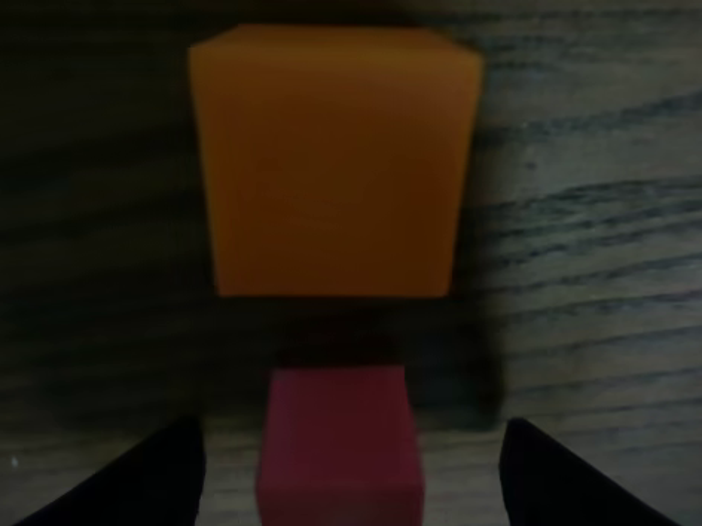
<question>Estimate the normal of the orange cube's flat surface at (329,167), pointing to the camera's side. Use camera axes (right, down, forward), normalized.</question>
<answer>x=0.05, y=0.50, z=-0.87</answer>
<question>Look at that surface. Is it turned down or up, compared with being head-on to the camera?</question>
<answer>down</answer>
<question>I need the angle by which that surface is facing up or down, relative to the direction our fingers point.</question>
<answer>4° down</answer>
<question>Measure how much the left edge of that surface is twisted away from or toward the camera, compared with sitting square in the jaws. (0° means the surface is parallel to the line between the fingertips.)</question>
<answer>6° toward the camera</answer>
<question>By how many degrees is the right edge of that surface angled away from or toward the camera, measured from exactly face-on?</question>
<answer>0°</answer>
